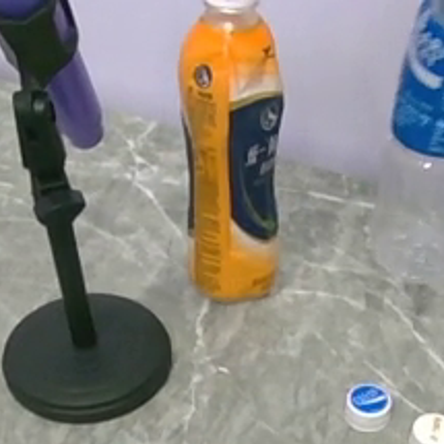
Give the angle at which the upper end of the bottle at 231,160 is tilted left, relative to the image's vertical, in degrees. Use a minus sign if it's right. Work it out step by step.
Ends: upper 225,1; lower 236,300
Result: 2

